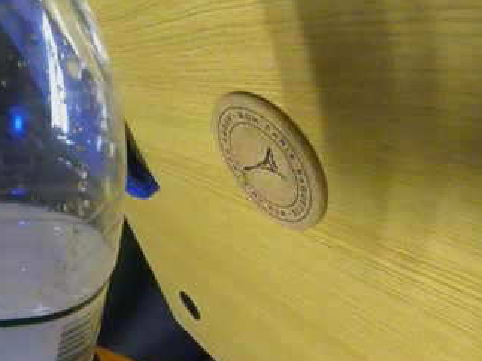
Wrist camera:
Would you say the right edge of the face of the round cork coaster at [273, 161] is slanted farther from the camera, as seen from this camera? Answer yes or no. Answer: no
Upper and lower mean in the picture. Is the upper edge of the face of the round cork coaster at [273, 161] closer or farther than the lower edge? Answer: closer
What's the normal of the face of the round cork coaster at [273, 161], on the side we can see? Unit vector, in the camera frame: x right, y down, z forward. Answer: (-0.75, 0.50, -0.43)
